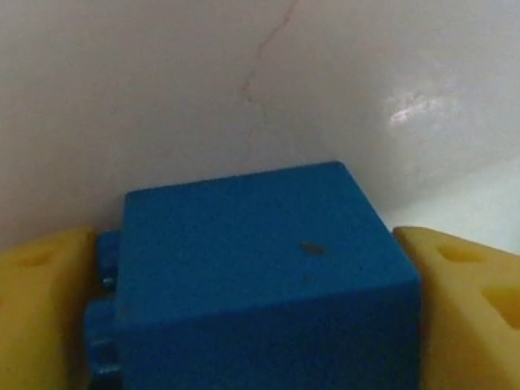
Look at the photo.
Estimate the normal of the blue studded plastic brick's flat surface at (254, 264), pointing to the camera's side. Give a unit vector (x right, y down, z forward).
x=-0.06, y=-0.84, z=-0.54
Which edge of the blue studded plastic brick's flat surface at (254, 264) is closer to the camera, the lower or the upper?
lower
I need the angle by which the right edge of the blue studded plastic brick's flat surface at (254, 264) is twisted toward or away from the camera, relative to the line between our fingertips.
toward by 3 degrees
